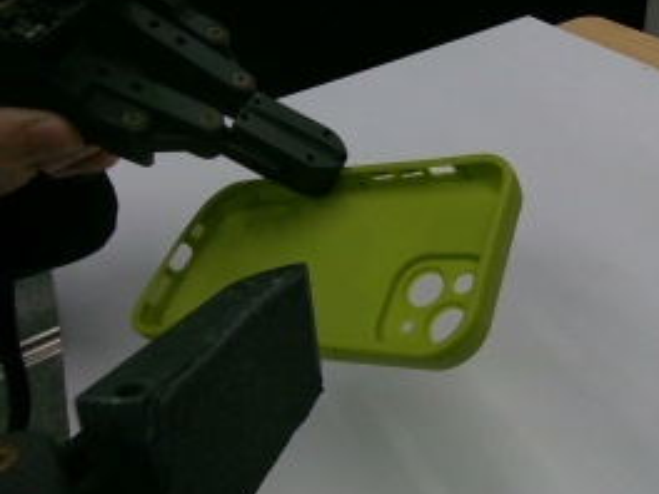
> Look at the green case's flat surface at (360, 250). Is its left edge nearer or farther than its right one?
farther
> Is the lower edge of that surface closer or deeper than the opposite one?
closer
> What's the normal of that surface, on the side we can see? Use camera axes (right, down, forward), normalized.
(-0.59, -0.52, -0.61)
